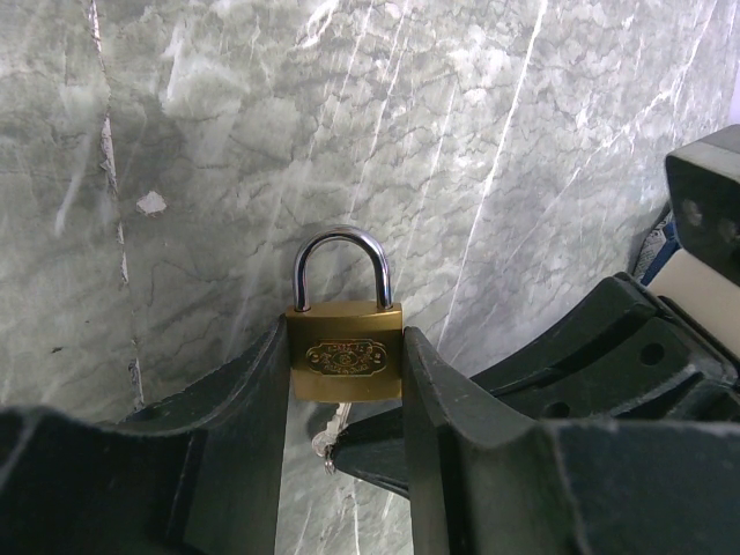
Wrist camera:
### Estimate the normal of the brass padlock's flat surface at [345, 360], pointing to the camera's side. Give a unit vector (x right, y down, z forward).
[0.02, 0.31, -0.95]

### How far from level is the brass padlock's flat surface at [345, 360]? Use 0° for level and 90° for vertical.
41°

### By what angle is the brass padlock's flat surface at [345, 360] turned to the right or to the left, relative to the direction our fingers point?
right by 2°

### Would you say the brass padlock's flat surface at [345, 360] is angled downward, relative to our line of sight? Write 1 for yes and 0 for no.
1

